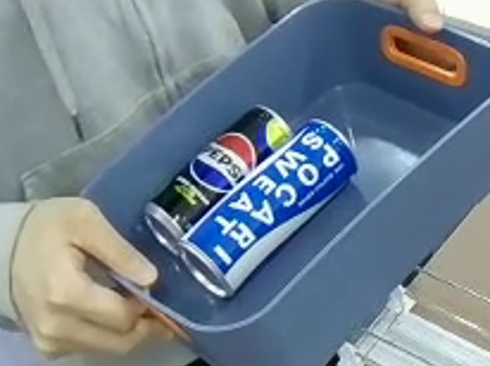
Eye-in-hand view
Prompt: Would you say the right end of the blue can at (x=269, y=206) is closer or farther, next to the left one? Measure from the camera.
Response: Farther

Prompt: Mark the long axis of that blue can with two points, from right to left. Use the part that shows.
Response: (x=344, y=137) and (x=196, y=277)

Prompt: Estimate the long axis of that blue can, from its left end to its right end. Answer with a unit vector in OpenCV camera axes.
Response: x=0.70, y=-0.62, z=0.36

